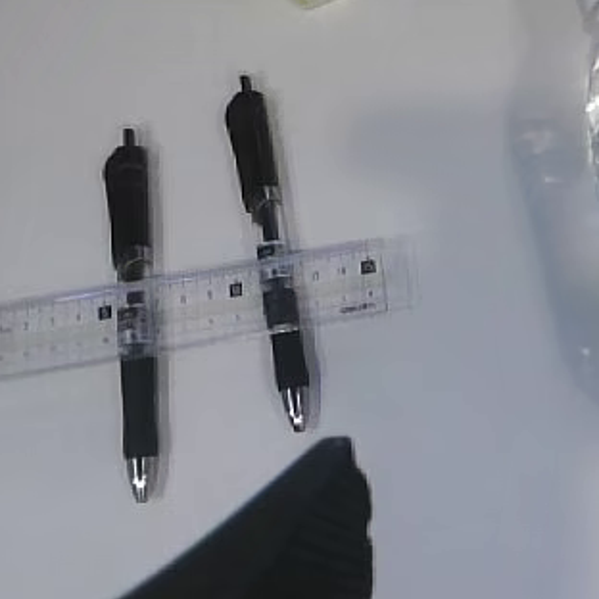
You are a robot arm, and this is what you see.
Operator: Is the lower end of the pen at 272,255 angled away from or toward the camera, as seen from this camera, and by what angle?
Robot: 22° toward
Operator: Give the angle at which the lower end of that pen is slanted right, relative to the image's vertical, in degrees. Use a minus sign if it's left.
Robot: 10
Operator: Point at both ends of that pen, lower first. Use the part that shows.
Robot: 302,430 and 241,75
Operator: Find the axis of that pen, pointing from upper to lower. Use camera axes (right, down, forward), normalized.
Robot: x=0.16, y=0.94, z=-0.31
